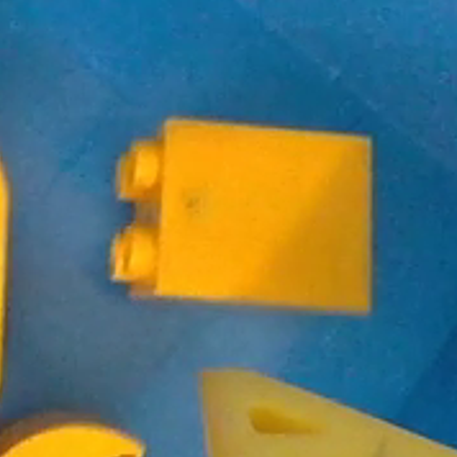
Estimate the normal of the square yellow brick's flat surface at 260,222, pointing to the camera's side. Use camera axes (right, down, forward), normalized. [0.24, -0.07, -0.97]
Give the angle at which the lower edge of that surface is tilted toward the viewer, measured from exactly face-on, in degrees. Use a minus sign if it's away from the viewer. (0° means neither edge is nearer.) 5
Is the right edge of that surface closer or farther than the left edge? farther
